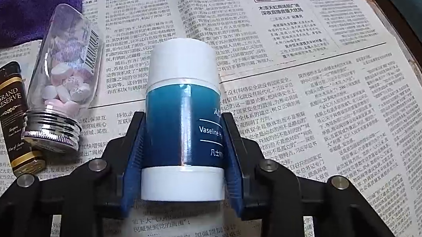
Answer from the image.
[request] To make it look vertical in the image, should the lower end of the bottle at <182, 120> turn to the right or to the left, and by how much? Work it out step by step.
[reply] Ends: lower <180, 201>; upper <184, 38>
Result: turn it 1° right
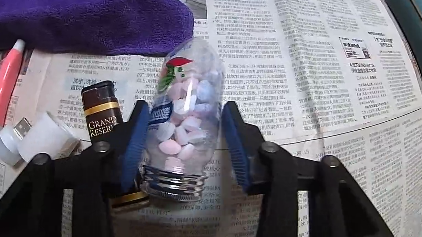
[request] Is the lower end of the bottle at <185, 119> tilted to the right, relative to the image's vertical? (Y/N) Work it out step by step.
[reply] Ends: lower <169, 198>; upper <200, 38>
Result: N
